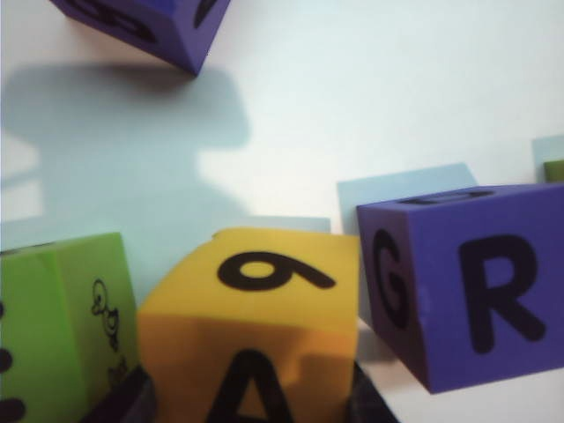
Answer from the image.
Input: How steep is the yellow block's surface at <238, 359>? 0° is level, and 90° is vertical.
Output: 14°
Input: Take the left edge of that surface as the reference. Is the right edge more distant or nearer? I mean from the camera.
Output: nearer
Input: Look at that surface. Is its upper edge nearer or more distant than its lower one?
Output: nearer
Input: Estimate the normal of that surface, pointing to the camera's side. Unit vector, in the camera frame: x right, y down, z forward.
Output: x=-0.13, y=0.16, z=-0.98
